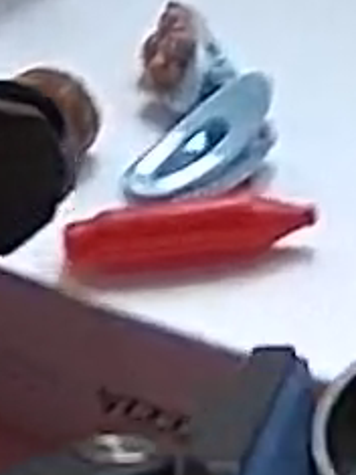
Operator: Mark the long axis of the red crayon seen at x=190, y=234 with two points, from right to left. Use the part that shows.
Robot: x=317, y=215 and x=64, y=251
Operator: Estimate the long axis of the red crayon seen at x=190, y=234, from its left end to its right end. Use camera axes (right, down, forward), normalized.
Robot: x=0.99, y=-0.14, z=0.06
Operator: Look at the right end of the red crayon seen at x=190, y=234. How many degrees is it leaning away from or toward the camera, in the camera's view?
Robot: Away by 4°
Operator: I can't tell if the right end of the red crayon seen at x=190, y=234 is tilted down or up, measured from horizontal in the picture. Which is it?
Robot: Up
